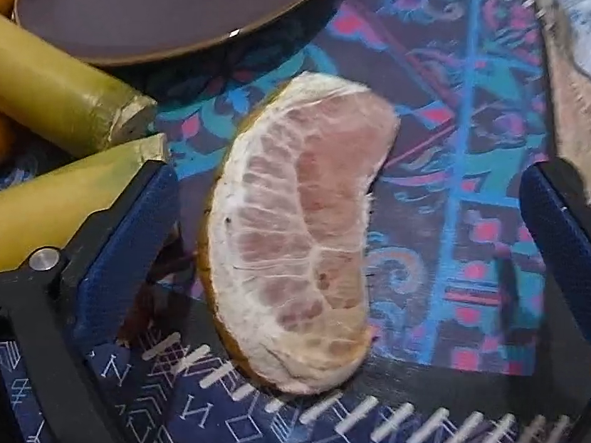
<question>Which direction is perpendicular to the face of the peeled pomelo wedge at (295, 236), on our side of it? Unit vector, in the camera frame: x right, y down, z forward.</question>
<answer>x=0.27, y=-0.35, z=-0.90</answer>
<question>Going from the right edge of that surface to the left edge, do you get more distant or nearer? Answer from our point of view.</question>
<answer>Nearer.</answer>
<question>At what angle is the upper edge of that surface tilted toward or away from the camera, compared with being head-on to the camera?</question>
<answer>Away from the camera by 19 degrees.</answer>
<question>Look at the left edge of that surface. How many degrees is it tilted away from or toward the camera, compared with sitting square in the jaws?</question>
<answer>Toward the camera by 21 degrees.</answer>
